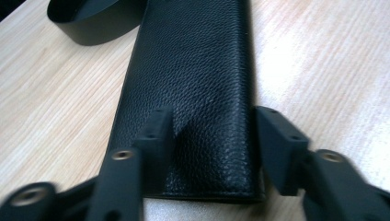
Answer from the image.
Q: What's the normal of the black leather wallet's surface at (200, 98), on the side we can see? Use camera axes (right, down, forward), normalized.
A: [-0.36, -0.44, -0.82]
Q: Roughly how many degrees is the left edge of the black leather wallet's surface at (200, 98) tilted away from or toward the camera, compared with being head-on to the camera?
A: away from the camera by 23 deg
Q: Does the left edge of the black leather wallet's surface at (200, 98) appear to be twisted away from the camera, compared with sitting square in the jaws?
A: yes
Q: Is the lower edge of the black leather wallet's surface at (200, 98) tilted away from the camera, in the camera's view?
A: no
